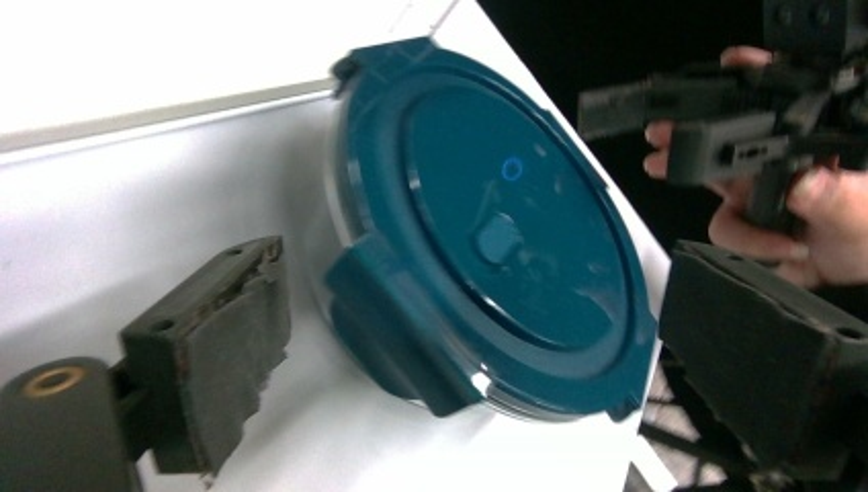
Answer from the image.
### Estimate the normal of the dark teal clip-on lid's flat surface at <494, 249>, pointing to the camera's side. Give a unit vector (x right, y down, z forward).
x=0.59, y=-0.44, z=-0.68

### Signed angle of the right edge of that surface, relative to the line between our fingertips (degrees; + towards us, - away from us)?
-36

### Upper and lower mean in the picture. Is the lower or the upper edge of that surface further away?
The upper edge

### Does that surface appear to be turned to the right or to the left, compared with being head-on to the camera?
To the right

